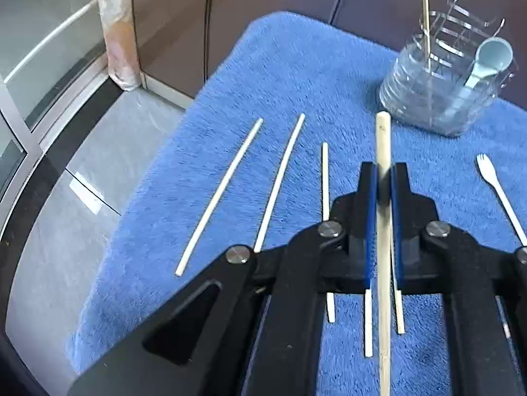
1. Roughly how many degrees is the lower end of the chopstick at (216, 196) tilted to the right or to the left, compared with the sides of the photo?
to the left by 28 degrees
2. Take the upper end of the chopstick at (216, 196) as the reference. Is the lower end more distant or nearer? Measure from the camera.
nearer
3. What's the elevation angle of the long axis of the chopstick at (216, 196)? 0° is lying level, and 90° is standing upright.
0 degrees
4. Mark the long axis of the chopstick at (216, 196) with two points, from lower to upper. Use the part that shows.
(177, 276) and (262, 118)
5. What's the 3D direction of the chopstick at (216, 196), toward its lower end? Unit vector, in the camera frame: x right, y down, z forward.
x=-0.40, y=0.83, z=-0.39
